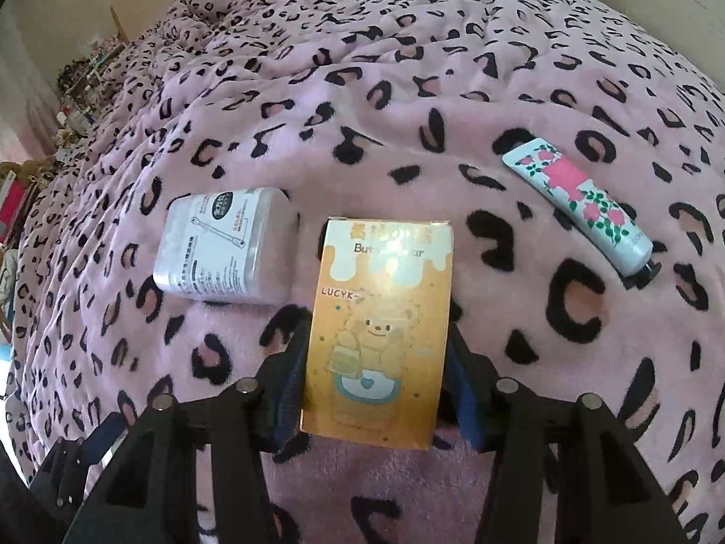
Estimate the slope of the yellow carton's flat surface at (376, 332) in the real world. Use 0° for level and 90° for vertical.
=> 14 deg.
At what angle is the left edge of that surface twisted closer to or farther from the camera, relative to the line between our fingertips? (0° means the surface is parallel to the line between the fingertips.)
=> 6 deg farther.
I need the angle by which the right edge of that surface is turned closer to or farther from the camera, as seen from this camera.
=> 6 deg closer.
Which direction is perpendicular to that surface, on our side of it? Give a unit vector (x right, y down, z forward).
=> (-0.14, -0.19, -0.97)
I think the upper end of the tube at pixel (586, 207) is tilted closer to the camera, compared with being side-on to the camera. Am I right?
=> Nope.
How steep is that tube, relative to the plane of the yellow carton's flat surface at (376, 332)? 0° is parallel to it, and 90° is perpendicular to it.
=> 20 deg.
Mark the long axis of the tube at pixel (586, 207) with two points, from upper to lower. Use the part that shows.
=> (513, 141) and (649, 282)
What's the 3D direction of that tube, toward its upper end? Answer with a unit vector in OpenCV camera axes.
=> (-0.34, -0.76, 0.55)
